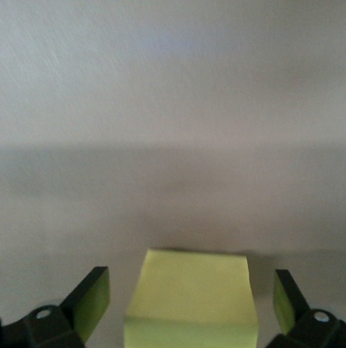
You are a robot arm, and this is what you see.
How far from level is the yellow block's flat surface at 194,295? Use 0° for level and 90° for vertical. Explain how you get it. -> Normal (right, down, forward): x=0.04, y=-0.94, z=-0.34
Up: x=-0.15, y=0.21, z=-0.97
Result: 83 deg
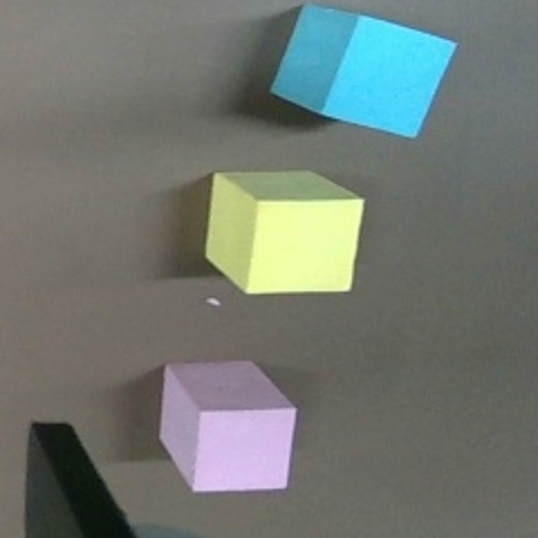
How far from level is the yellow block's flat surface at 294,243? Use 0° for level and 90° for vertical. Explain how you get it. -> Normal (right, down, forward): x=0.38, y=0.32, z=-0.87
Up: x=0.42, y=0.36, z=-0.83
Result: 4 deg
